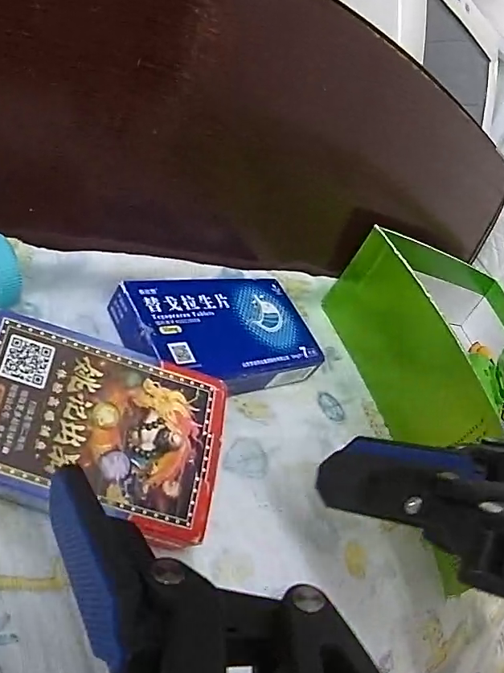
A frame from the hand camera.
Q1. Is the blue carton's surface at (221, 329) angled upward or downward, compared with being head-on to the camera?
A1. Up

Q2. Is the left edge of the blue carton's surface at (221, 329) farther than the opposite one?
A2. No

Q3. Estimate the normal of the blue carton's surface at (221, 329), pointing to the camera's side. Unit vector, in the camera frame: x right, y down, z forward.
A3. (0.55, -0.60, -0.58)

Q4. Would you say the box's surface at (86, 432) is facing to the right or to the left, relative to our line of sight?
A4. Right

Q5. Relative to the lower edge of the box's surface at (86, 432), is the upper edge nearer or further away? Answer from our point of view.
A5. Further away

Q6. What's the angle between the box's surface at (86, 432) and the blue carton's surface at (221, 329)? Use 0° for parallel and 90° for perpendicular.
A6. 11 degrees

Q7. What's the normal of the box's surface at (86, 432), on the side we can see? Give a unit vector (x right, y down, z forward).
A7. (0.50, -0.48, -0.72)

